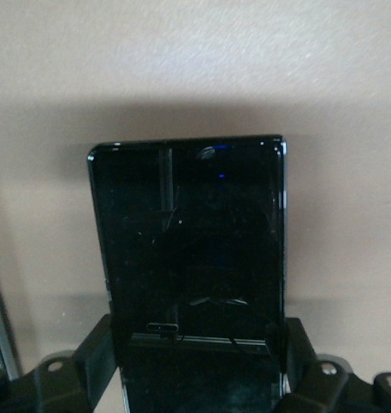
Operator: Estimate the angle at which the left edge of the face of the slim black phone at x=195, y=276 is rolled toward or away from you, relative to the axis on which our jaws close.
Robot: Away by 5 degrees.
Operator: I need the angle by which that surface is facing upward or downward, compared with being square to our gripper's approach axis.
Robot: Down by 10 degrees.
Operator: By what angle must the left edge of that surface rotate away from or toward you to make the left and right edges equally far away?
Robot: Turn it toward me by 10 degrees.
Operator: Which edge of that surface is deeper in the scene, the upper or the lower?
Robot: Lower.
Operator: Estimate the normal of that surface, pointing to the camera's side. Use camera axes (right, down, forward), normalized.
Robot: x=-0.16, y=0.28, z=-0.95
